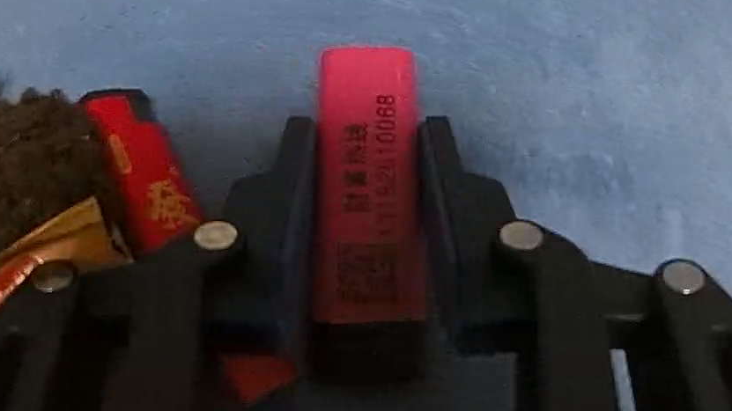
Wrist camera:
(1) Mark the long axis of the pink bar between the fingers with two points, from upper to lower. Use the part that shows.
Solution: (367, 47) and (369, 382)
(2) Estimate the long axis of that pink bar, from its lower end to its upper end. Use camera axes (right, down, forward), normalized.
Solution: (0.00, -0.96, 0.27)
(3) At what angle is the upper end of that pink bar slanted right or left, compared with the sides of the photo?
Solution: 0°.
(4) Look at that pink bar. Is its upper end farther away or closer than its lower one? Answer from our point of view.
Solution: Farther away.
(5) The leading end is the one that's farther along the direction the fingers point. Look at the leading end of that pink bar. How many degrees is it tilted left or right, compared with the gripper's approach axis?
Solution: 0°.
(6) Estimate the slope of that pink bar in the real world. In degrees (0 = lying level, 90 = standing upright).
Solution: 0°.
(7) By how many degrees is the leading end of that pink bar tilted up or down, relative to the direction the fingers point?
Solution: 37° up.
